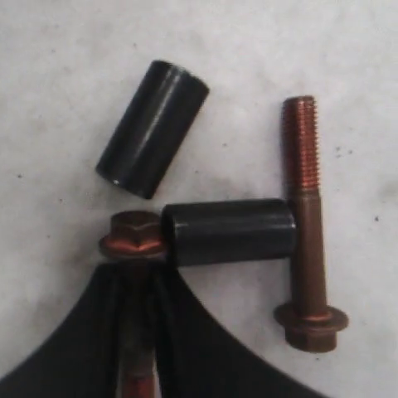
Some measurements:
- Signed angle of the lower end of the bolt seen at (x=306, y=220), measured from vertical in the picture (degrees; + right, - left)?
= 4
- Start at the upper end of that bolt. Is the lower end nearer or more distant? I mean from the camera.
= More distant
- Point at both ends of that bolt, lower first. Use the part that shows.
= (x=315, y=352) and (x=299, y=96)
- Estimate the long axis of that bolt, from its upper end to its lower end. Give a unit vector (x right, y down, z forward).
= [0.07, 0.99, 0.12]
